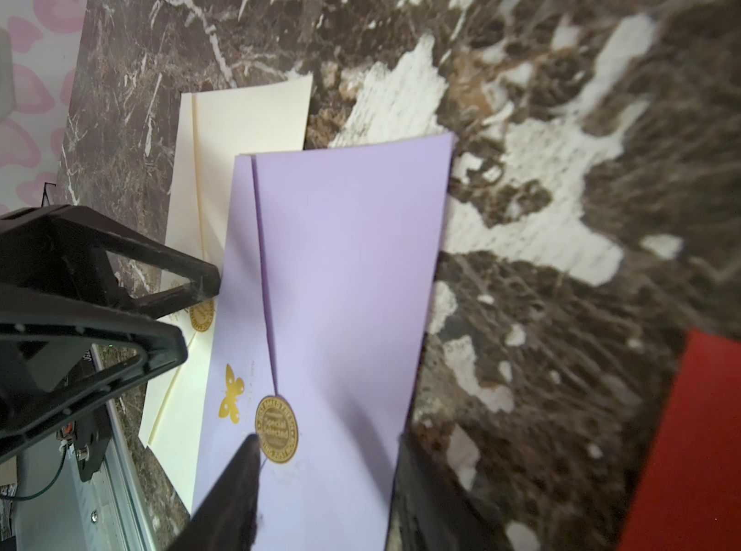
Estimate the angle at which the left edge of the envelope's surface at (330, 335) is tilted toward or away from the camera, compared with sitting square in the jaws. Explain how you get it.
Normal (right, down, forward): (-0.49, -0.03, -0.87)
Line between the fingertips: (0.99, 0.01, 0.14)
Result: Away by 38 deg
